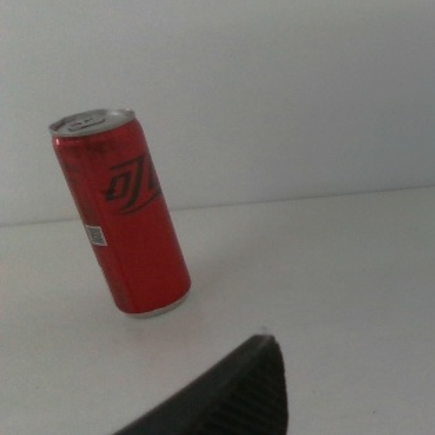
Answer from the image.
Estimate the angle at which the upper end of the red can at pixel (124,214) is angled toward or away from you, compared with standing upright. 0°
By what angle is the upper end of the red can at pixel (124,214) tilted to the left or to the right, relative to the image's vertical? to the left by 18°
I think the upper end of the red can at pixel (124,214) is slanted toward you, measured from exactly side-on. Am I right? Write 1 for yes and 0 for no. 1
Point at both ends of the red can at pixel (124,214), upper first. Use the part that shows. (90,111) and (157,313)
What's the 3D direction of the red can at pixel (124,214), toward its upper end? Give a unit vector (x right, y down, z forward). [-0.22, -0.90, -0.38]
